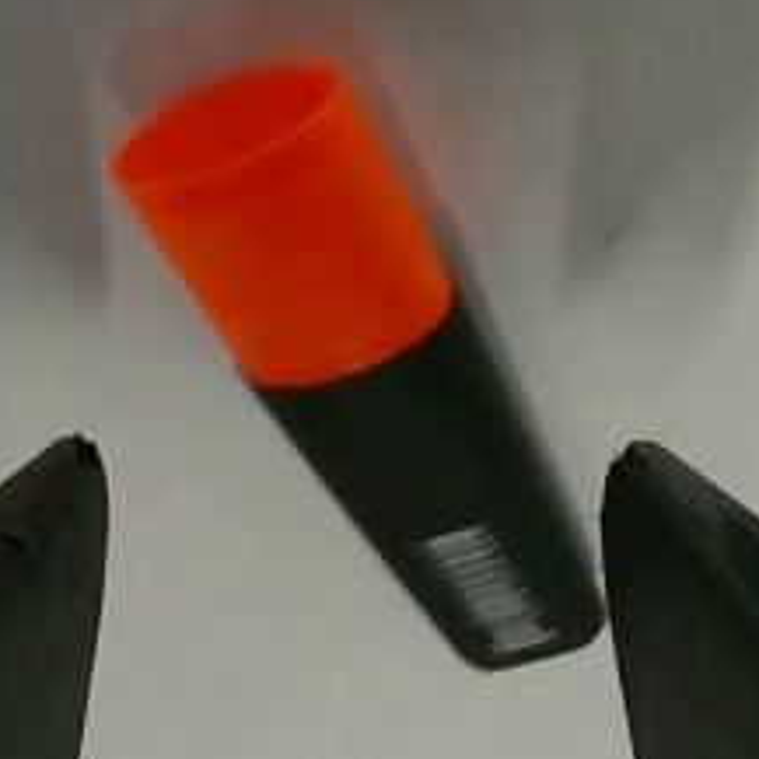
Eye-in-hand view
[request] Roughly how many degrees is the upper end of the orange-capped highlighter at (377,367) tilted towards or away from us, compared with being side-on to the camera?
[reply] towards by 46°
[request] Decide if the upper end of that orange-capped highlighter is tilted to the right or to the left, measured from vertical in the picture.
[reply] left
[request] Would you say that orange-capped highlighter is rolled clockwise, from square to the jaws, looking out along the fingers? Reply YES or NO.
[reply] NO
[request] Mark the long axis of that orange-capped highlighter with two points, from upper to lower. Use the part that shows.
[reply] (198,83) and (560,658)
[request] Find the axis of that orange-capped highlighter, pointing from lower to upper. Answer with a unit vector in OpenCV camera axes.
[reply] [-0.39, -0.61, -0.69]
